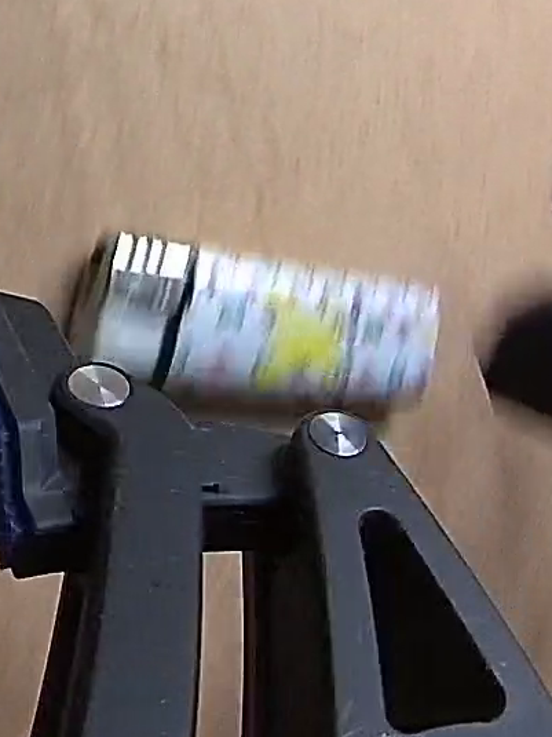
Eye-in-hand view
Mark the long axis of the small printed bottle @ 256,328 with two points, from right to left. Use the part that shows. 434,356 and 76,290
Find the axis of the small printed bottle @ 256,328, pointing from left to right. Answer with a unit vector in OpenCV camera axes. (0.77, 0.16, 0.62)
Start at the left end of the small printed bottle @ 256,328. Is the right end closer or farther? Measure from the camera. farther
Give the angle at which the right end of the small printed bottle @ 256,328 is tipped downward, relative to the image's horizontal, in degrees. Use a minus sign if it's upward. 10
